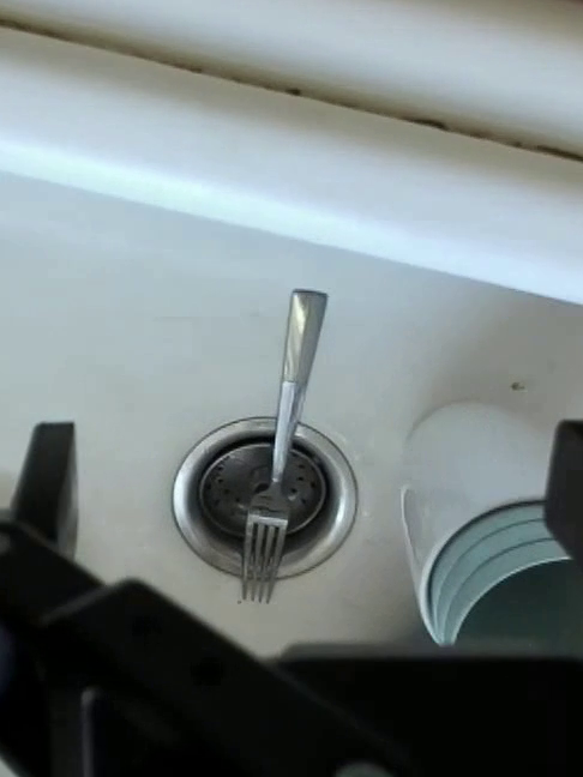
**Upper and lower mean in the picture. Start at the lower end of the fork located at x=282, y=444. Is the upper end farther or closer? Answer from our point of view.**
Closer

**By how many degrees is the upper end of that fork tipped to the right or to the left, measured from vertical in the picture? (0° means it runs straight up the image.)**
Right by 10 degrees

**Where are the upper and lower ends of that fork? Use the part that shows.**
x=310, y=290 and x=253, y=601

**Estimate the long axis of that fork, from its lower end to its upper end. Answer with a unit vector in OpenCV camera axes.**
[0.16, -0.90, -0.41]

